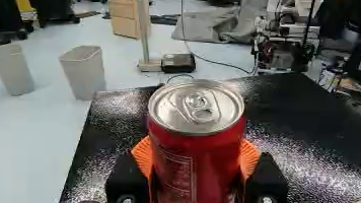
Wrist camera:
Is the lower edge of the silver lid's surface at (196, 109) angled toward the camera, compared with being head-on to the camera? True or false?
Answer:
true
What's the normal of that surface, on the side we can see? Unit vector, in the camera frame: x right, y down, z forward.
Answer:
x=-0.01, y=-0.79, z=-0.61
